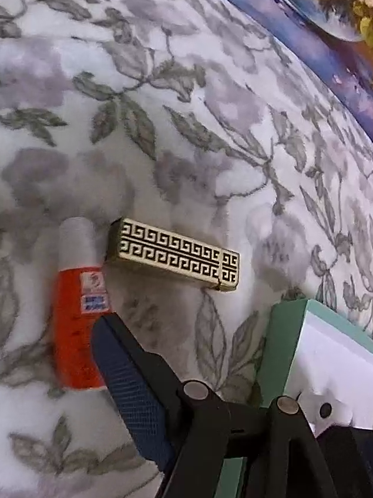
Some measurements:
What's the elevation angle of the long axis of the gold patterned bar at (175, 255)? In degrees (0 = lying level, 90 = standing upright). 1 deg
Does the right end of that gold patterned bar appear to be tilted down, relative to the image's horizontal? yep
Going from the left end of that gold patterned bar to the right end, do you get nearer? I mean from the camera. nope
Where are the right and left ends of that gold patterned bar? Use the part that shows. (240, 276) and (108, 233)
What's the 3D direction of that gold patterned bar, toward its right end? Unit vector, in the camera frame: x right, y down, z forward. (0.79, 0.26, 0.56)
